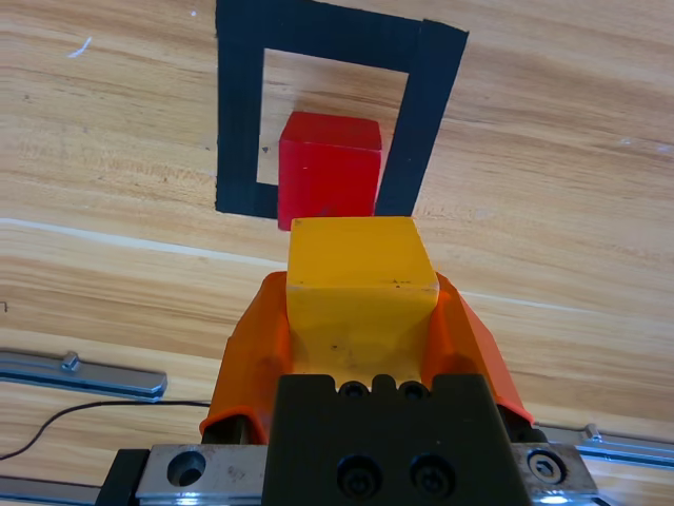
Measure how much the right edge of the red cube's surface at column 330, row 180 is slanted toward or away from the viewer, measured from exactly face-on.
toward the viewer by 3 degrees

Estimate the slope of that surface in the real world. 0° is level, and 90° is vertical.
1 degree

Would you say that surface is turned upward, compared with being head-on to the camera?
no

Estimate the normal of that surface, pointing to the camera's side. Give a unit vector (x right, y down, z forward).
x=-0.04, y=0.55, z=-0.83

